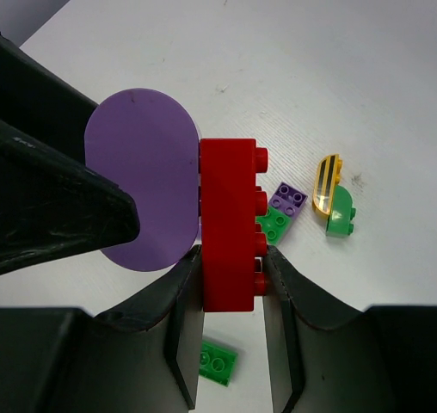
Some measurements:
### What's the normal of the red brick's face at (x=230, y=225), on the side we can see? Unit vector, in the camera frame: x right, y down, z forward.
(0.01, 0.16, -0.99)

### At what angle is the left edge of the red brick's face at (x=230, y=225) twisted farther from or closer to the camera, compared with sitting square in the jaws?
4° closer to the camera

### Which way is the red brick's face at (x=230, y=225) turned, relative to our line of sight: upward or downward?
downward

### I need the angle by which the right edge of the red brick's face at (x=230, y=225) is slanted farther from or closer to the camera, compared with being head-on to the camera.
3° farther from the camera

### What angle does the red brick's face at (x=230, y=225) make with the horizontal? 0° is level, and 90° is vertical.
26°

